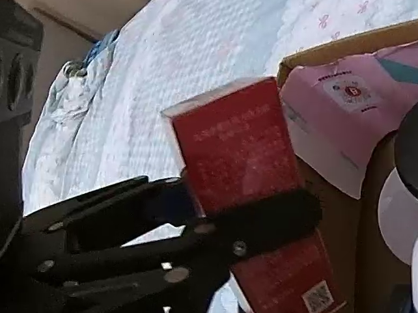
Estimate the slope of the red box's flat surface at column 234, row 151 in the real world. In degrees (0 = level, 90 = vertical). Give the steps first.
Normal (right, down, forward): x=0.02, y=0.21, z=-0.98
Up: x=-0.82, y=-0.32, z=-0.47
Result: 68 degrees
